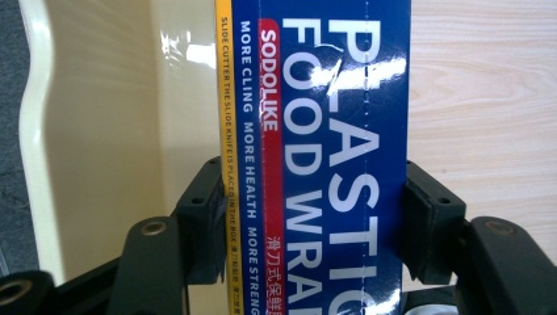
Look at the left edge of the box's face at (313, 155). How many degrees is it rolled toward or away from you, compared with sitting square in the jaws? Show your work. Normal (right, down, forward): (0.05, 0.09, -0.99)
Line between the fingertips: (1.00, 0.00, 0.00)
Result: 3 degrees toward me
